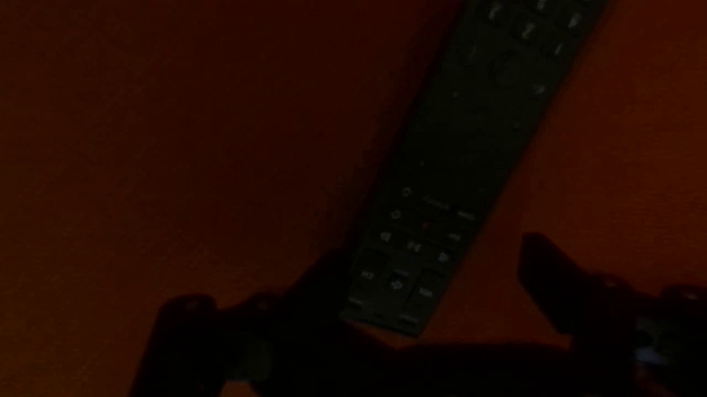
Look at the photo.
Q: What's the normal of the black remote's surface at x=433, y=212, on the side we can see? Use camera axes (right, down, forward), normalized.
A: x=0.13, y=0.26, z=-0.96
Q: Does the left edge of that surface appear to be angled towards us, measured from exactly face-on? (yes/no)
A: Yes
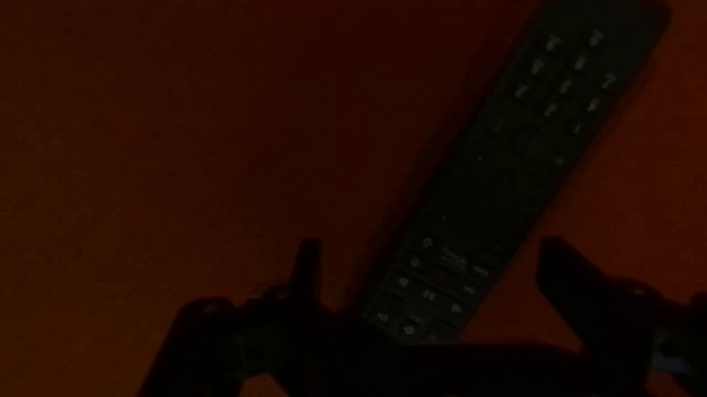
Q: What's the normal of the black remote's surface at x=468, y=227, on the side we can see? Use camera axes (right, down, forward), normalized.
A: x=0.01, y=0.14, z=-0.99
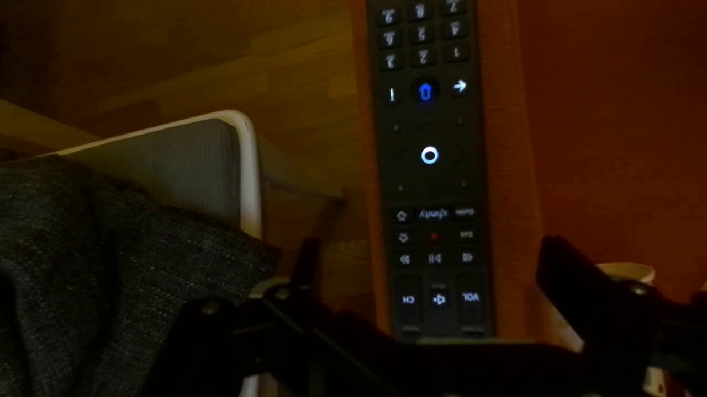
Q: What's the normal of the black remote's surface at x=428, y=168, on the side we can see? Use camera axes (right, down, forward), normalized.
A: x=-0.23, y=0.01, z=-0.97
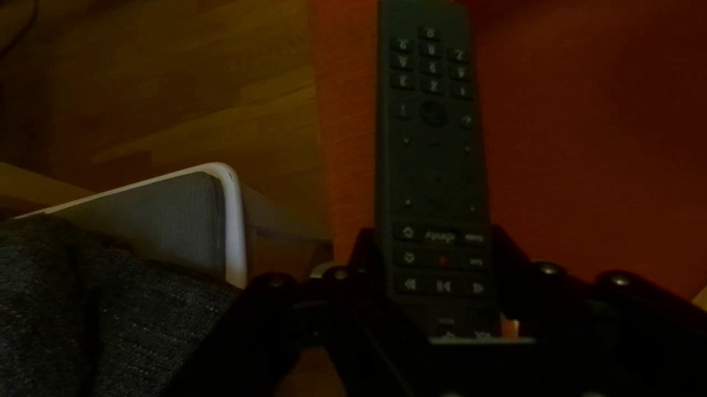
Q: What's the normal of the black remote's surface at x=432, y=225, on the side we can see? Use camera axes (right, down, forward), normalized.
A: x=0.15, y=-0.38, z=-0.91
